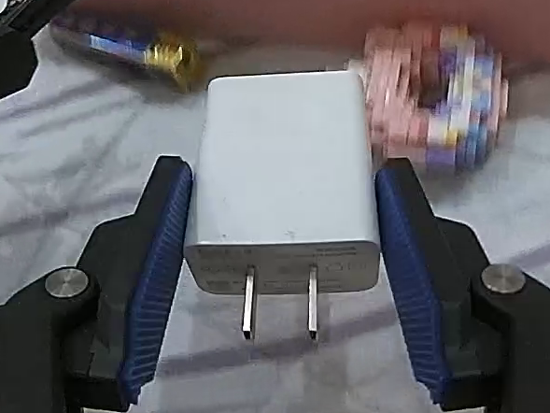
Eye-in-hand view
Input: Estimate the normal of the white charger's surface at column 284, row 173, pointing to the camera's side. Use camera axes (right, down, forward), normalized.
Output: (-0.12, -0.56, -0.82)
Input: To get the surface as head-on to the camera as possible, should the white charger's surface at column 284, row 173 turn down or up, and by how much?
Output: turn it 38° down
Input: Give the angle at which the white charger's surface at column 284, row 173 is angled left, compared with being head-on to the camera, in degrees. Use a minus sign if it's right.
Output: 8
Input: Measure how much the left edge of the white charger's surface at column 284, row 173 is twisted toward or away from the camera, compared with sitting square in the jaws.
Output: 7° away
